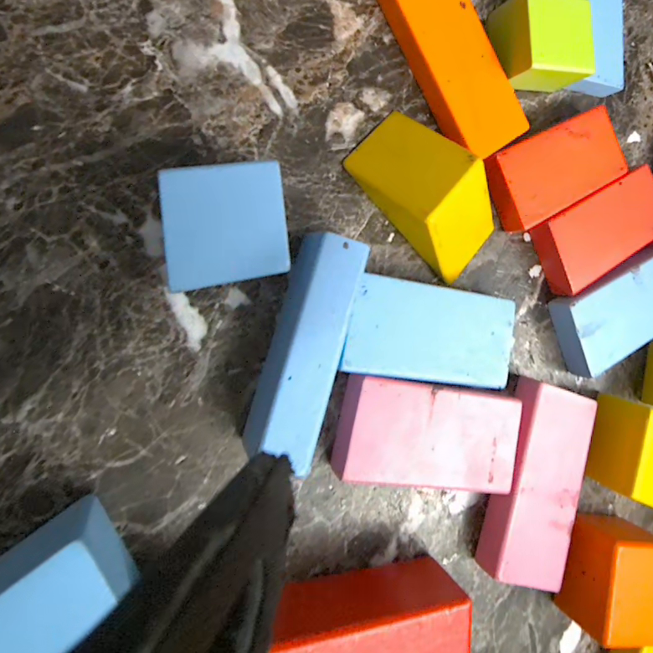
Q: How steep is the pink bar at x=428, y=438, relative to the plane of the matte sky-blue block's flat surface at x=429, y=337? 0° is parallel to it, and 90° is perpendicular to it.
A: 1 degree
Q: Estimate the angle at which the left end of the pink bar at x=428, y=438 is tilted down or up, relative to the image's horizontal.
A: 7 degrees up
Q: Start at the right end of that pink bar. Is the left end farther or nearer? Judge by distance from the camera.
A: Nearer
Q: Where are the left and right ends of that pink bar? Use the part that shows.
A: x=336, y=426 and x=520, y=449
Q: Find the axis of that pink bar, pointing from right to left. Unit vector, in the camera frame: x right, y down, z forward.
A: [-0.95, -0.21, -0.25]
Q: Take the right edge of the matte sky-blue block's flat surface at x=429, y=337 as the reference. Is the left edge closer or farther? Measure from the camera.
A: Closer
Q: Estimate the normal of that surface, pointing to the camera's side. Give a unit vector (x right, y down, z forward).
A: [0.24, 0.10, -0.96]
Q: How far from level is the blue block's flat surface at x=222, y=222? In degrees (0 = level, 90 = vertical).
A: 2 degrees
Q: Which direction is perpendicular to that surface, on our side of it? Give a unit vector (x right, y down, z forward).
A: [0.24, 0.12, -0.96]
